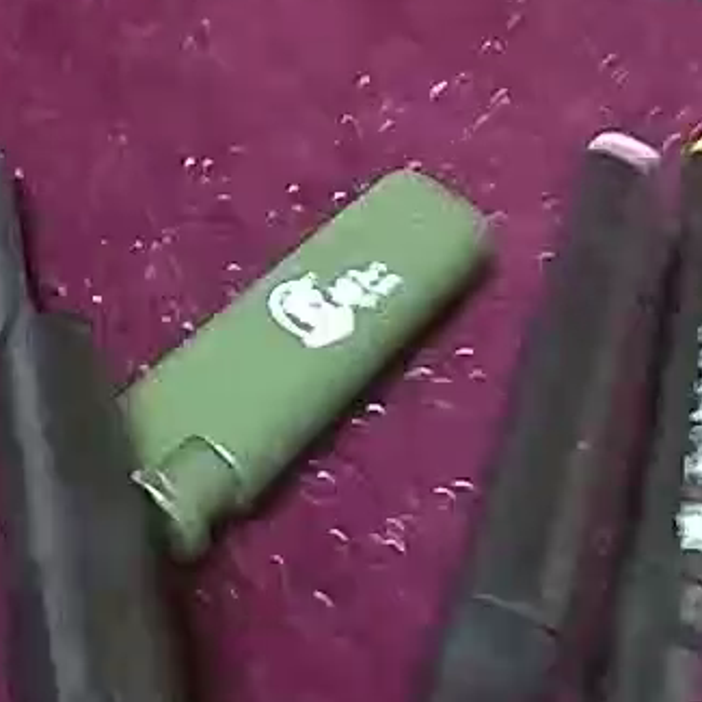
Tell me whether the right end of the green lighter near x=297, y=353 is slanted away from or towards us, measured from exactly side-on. Away
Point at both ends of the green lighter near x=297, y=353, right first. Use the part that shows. x=464, y=196 and x=131, y=513
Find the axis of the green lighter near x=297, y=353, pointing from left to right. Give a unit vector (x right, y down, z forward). x=0.52, y=-0.52, z=0.68
